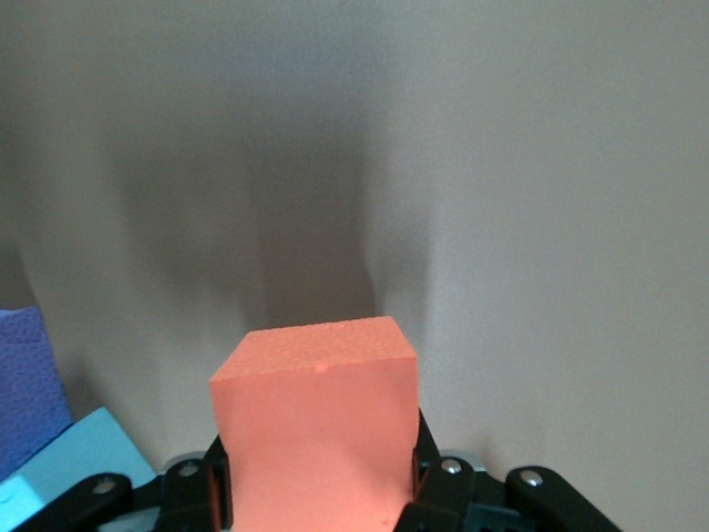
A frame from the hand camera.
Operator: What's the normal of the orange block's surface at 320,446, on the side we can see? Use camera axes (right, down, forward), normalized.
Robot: x=0.07, y=0.12, z=-0.99
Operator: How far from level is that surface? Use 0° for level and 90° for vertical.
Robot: 1°
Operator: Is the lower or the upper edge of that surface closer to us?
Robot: Upper
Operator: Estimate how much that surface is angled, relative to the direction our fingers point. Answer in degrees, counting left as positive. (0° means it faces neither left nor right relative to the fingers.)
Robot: -4
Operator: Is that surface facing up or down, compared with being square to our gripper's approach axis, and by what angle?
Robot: 1° down
